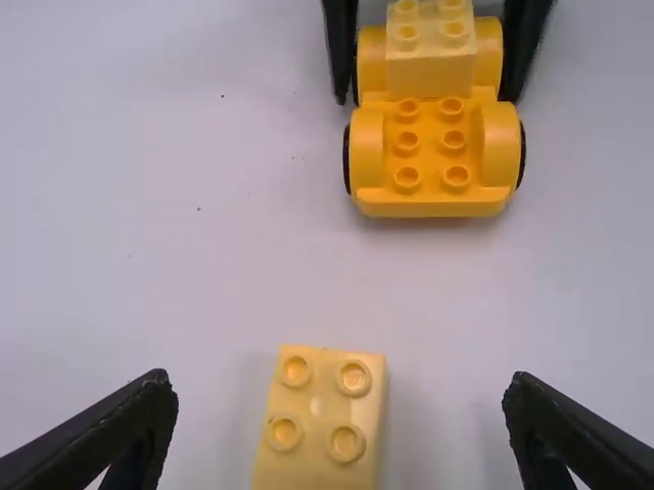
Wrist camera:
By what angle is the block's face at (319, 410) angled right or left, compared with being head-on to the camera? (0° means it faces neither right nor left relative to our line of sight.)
11° left
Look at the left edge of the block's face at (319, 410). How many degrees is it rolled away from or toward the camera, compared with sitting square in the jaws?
8° away from the camera
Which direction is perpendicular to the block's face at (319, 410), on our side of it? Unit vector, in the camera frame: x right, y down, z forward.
(-0.16, -0.47, -0.86)
